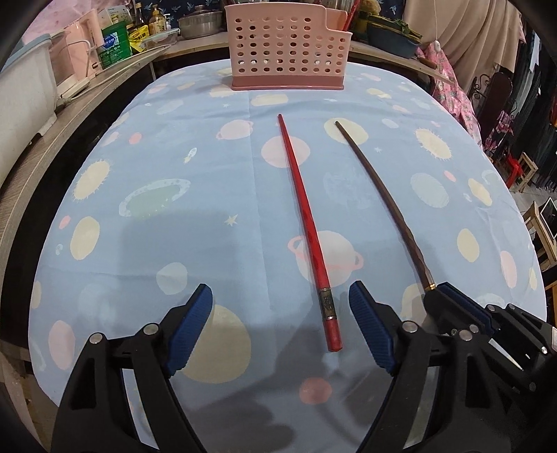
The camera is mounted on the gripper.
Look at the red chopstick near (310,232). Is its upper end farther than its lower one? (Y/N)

Y

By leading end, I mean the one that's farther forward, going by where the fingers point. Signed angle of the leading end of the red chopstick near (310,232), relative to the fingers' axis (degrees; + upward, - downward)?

43

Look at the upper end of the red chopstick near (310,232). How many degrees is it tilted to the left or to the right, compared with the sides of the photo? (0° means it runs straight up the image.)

left by 13 degrees

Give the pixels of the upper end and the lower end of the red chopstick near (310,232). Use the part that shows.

(279,114) and (335,352)

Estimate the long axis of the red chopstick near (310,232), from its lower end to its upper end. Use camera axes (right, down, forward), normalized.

(-0.13, -0.85, 0.52)

